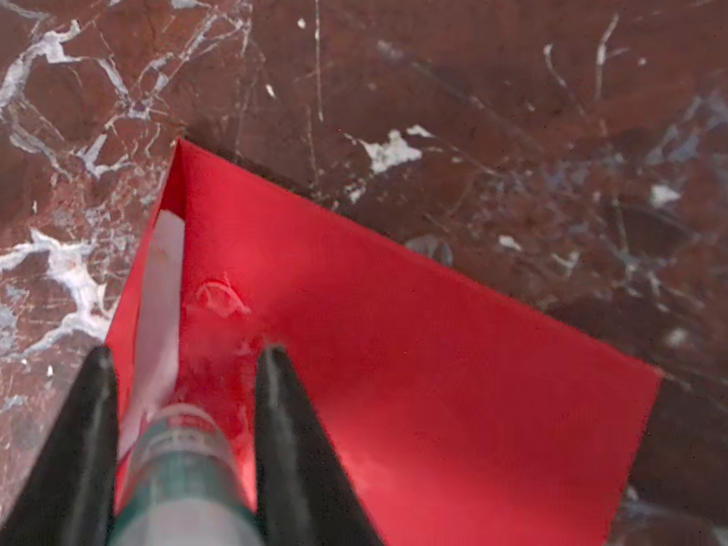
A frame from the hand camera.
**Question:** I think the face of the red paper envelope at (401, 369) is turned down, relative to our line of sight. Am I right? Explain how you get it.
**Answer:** Normal (right, down, forward): [-0.07, 0.10, -0.99]
Result: yes

